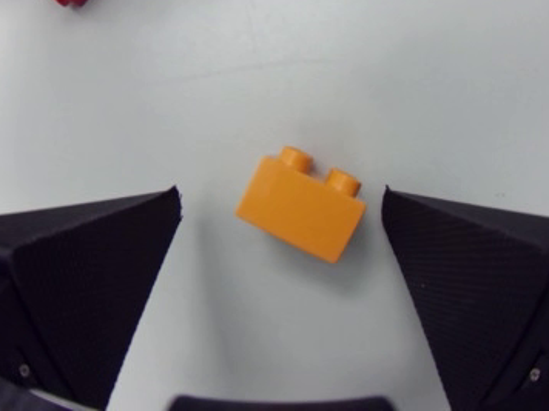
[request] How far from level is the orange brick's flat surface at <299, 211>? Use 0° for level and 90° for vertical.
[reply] 3°
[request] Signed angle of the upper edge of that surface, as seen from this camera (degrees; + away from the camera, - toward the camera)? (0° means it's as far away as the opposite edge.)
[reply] -8
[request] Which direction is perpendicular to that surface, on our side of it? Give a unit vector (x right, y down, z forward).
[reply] [-0.12, 0.11, -0.99]
